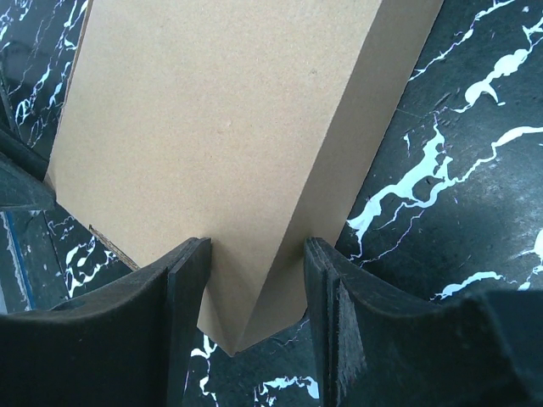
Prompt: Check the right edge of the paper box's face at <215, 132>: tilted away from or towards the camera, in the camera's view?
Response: Towards

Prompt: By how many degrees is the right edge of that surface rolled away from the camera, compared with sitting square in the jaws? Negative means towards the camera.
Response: -33

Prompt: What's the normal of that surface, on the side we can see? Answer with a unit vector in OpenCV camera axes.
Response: x=-0.52, y=-0.04, z=-0.85

